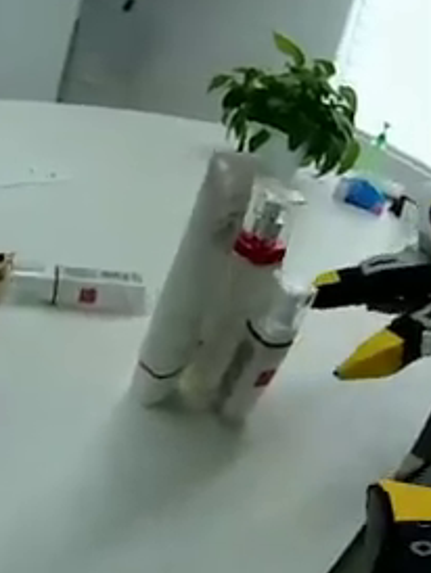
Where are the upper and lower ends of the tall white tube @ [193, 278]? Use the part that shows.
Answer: [241, 152] and [142, 403]
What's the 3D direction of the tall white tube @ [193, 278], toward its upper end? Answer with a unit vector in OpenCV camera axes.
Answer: (0.35, -0.82, -0.45)
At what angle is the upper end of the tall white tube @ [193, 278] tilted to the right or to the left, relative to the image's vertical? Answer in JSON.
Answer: {"direction": "right", "degrees": 21}
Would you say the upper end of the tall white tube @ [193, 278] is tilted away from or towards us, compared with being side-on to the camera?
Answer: towards
